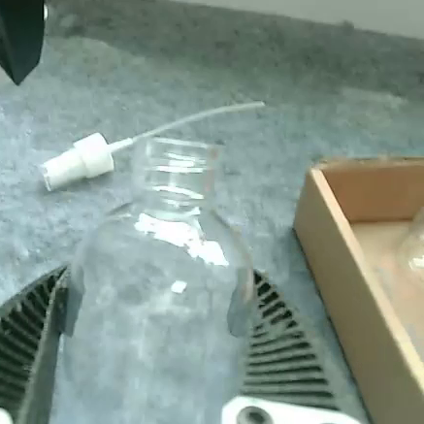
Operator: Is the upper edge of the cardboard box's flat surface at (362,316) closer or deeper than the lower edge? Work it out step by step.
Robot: Normal (right, down, forward): (-0.98, 0.07, -0.20)
Result: Closer.
